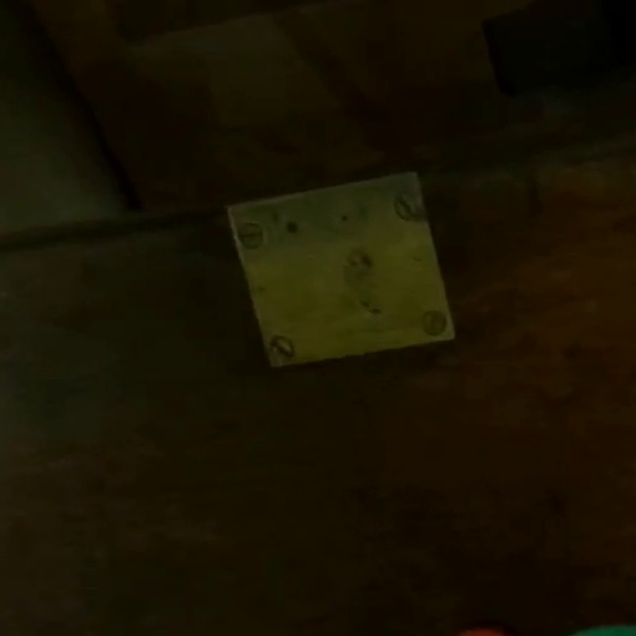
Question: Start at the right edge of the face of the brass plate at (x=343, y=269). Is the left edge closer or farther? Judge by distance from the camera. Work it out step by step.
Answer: Normal (right, down, forward): x=-0.48, y=0.10, z=-0.87
Result: Farther

